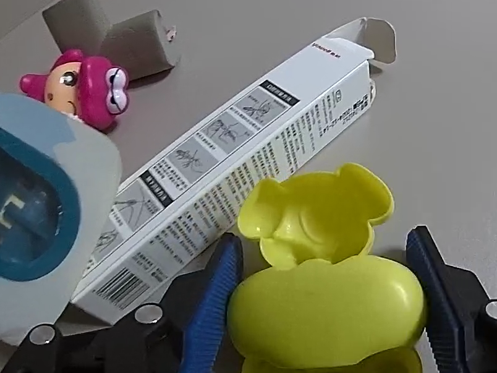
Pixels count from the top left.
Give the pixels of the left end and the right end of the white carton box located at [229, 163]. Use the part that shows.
[77, 307] and [391, 26]
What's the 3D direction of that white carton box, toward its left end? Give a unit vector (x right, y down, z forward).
(-0.71, 0.66, -0.23)
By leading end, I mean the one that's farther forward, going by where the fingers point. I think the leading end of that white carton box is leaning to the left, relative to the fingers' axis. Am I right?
No.
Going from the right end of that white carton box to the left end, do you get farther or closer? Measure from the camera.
Closer.
